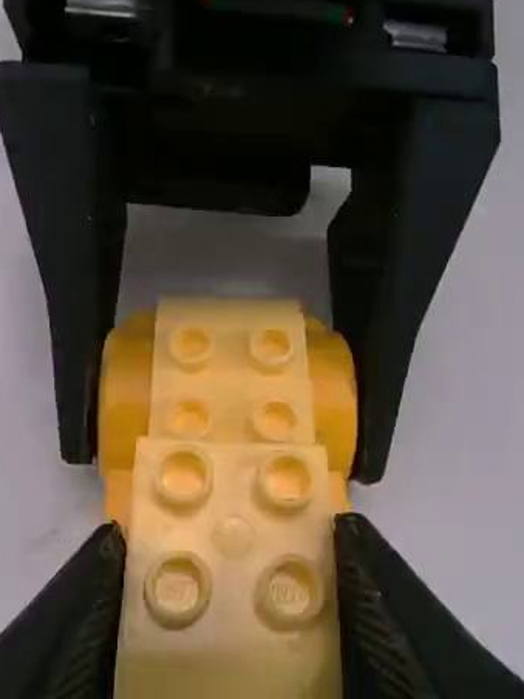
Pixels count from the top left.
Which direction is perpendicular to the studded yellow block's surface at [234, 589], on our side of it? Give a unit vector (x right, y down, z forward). (0.15, -0.53, -0.83)
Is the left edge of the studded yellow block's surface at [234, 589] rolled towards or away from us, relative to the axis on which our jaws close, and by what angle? 6° towards
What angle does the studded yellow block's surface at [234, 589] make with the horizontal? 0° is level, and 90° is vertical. 3°
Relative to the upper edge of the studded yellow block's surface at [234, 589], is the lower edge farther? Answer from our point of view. nope
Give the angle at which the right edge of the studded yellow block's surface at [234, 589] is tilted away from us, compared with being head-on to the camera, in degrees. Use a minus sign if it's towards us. 6
